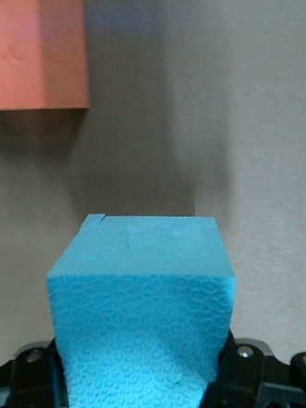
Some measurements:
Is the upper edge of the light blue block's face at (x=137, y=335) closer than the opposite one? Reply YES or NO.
YES
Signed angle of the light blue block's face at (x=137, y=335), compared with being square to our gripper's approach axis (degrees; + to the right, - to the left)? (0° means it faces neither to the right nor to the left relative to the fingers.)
3
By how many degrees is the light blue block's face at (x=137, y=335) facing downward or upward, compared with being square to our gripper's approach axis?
8 deg downward
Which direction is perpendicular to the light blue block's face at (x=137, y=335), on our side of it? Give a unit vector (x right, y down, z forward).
x=0.01, y=0.30, z=-0.95
